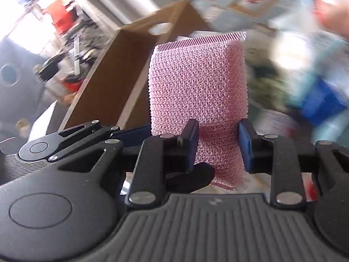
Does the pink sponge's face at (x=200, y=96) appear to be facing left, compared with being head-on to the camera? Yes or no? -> yes
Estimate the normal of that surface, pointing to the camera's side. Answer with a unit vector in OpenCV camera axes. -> x=-0.37, y=0.19, z=-0.91
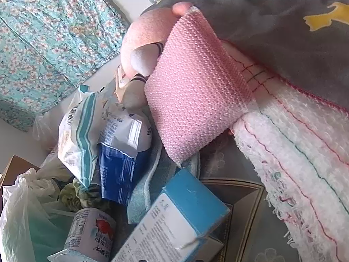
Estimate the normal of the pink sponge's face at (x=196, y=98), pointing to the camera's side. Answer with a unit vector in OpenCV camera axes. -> x=-0.68, y=0.26, z=-0.69
